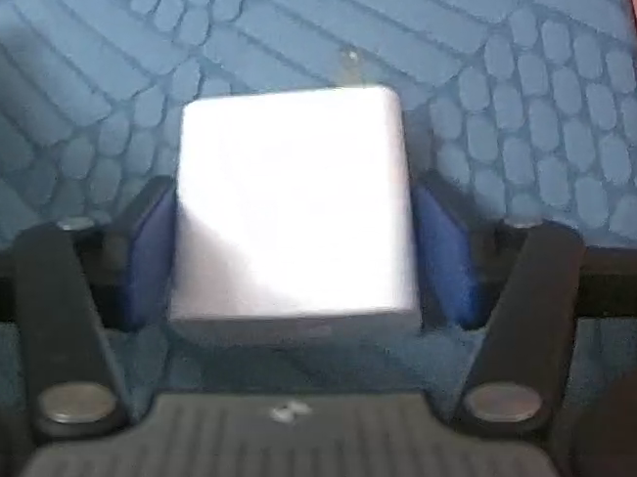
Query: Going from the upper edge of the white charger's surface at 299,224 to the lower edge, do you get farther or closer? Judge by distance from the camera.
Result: closer
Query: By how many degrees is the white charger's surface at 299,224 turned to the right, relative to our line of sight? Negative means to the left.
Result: -8
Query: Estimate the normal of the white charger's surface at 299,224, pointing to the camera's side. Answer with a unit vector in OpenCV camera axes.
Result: (-0.10, -0.33, -0.94)
